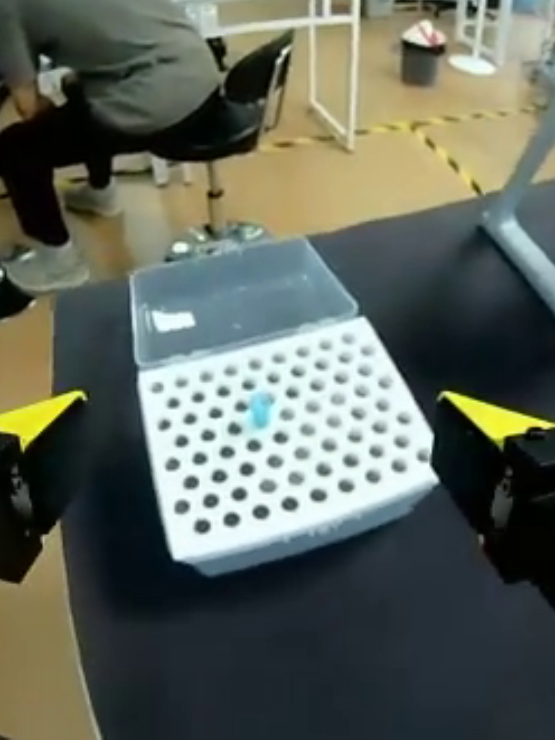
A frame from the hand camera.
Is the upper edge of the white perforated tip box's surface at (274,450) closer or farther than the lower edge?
Farther.
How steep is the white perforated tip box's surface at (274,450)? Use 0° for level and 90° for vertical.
1°.
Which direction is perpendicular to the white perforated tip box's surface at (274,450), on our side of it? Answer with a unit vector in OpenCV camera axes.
x=0.01, y=-0.57, z=-0.82
